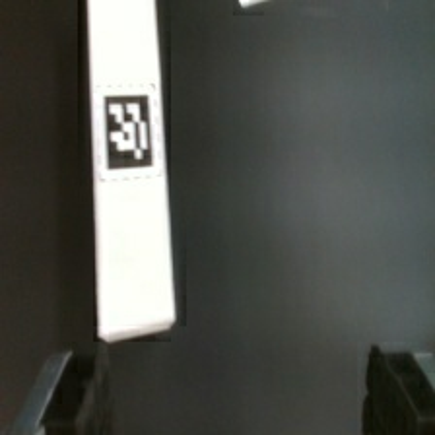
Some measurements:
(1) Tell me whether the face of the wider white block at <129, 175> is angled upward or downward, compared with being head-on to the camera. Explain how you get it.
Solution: Normal (right, down, forward): [0.19, -0.26, -0.95]
Result: Up.
